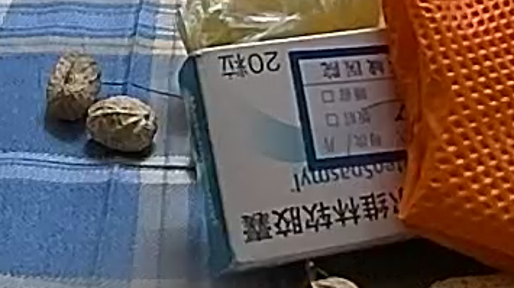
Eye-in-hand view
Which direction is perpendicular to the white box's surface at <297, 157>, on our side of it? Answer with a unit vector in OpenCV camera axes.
[0.22, -0.25, -0.94]
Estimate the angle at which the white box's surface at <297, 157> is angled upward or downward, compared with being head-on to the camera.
up by 14 deg
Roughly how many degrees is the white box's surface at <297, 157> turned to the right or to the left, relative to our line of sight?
right by 15 deg
